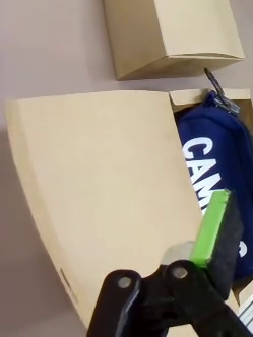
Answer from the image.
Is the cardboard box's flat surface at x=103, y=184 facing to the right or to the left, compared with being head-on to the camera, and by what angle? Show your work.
Normal (right, down, forward): (0.70, -0.25, -0.67)
Result: 43 degrees right
